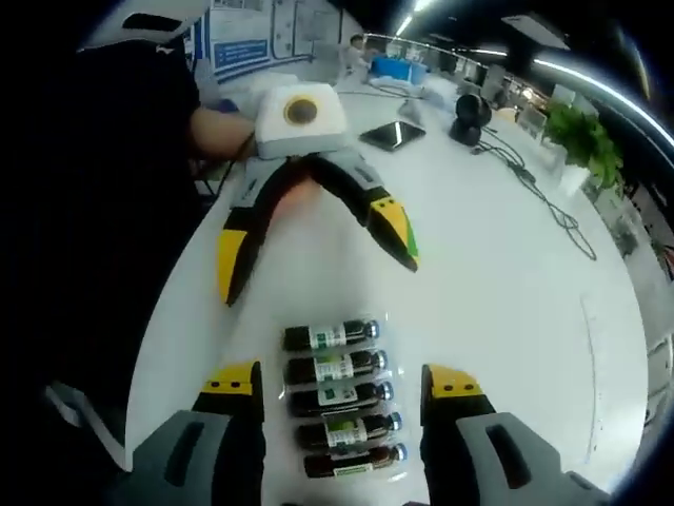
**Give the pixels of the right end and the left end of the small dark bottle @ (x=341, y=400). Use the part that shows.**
(x=392, y=389) and (x=289, y=406)

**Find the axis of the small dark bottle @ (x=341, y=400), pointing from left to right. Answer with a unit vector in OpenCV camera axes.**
[0.99, -0.16, 0.06]

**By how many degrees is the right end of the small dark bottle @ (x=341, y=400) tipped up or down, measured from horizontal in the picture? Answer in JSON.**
{"direction": "up", "degrees": 9}

